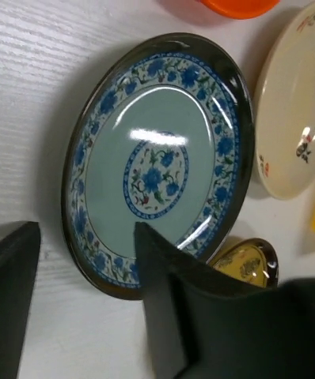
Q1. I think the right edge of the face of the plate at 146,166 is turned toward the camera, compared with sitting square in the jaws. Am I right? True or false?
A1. False.

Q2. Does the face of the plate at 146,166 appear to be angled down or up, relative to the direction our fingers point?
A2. Up.

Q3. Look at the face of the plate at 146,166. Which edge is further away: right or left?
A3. Right.

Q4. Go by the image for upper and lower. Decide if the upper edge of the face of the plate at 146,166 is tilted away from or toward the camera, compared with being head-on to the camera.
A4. Toward.

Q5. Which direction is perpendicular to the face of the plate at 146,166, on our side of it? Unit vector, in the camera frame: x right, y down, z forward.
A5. x=0.69, y=0.26, z=-0.68

